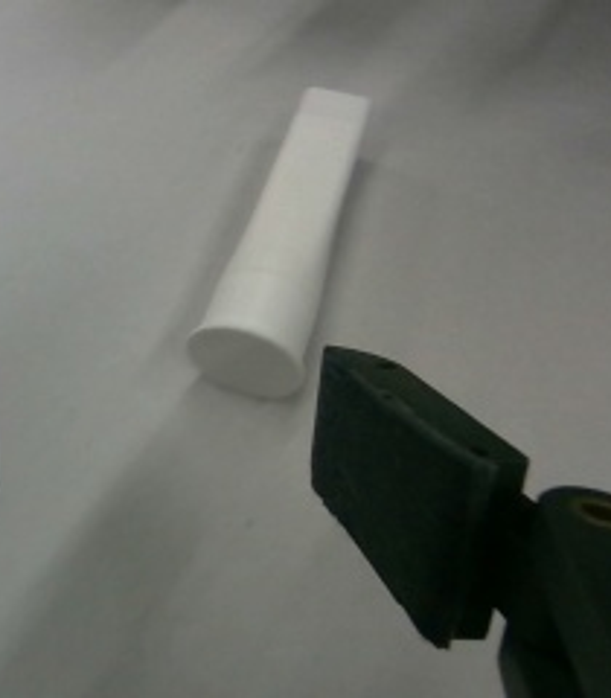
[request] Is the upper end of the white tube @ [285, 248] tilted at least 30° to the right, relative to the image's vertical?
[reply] no
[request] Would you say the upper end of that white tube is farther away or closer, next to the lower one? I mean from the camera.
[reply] farther away
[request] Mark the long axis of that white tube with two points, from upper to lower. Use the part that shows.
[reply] [338, 92] and [236, 388]
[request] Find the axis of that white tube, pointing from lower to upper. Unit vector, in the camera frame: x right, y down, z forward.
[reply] (0.23, -0.79, 0.56)
